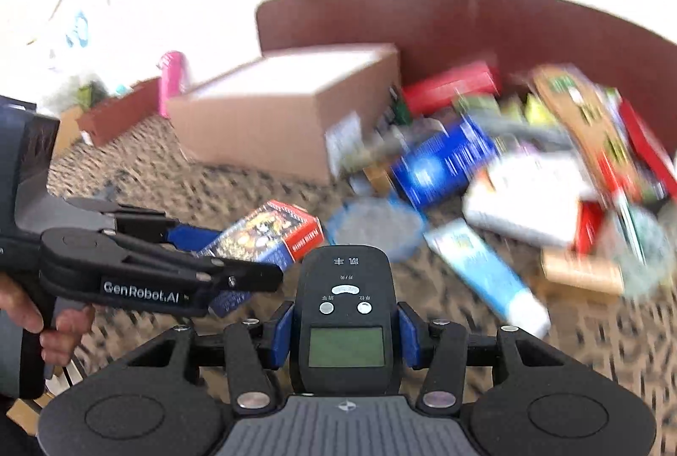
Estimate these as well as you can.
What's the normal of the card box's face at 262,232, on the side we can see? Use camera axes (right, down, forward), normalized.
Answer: x=-0.22, y=-0.76, z=-0.61
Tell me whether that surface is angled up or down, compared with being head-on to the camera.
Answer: Up.
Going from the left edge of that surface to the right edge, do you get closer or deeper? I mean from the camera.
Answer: Closer.
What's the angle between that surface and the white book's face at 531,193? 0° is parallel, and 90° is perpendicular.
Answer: 15°.
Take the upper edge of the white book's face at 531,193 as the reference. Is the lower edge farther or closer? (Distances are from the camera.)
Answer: Closer.
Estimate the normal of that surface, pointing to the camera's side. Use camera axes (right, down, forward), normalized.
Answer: x=-0.28, y=-0.57, z=-0.78
